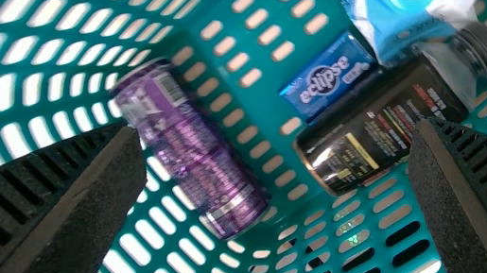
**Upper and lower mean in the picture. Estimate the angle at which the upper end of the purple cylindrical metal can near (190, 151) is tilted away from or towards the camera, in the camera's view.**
3° towards the camera

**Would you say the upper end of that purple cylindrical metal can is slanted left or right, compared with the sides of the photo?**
Left

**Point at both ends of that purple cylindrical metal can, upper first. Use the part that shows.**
(129, 72) and (250, 227)

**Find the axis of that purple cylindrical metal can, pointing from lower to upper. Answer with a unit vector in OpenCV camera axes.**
x=-0.60, y=-0.79, z=-0.10

